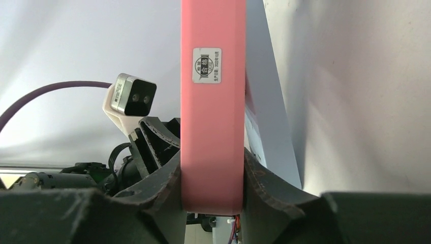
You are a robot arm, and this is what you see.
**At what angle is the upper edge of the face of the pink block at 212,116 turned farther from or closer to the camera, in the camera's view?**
2° closer to the camera

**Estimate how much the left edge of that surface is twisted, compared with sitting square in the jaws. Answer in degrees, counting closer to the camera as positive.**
-3

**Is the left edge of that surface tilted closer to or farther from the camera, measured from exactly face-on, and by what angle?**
4° farther from the camera

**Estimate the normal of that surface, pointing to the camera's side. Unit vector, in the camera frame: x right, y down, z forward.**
[-0.05, 0.07, -1.00]

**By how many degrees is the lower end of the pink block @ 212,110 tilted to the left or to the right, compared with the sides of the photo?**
1° to the left

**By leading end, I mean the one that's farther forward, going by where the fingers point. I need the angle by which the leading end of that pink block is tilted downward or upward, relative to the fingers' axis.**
44° upward

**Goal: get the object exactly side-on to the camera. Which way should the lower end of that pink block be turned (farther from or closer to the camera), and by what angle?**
turn it 1° closer to the camera

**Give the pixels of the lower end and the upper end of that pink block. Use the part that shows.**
211,215 and 213,0

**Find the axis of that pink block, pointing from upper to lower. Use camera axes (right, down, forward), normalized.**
[-0.01, 1.00, 0.07]

